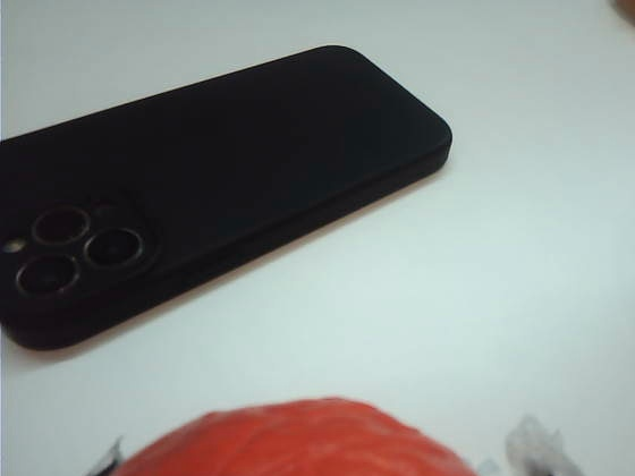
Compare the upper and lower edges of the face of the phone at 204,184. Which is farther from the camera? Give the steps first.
Normal (right, down, forward): [0.04, -0.65, -0.76]
Result: upper
